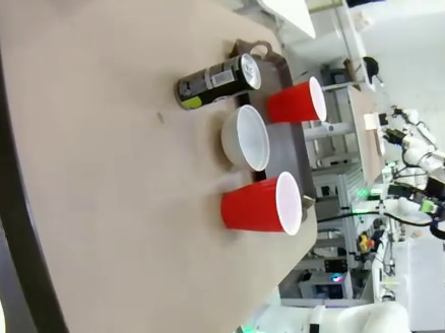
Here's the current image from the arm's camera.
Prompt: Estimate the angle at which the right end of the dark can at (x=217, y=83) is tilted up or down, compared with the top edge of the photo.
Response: up by 20°

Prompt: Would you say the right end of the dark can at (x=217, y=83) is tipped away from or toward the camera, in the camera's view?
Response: toward

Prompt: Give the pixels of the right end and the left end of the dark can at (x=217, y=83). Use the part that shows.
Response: (x=259, y=68) and (x=176, y=99)

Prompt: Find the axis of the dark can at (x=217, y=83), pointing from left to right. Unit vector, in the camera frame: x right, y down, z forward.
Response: [0.86, -0.23, -0.45]

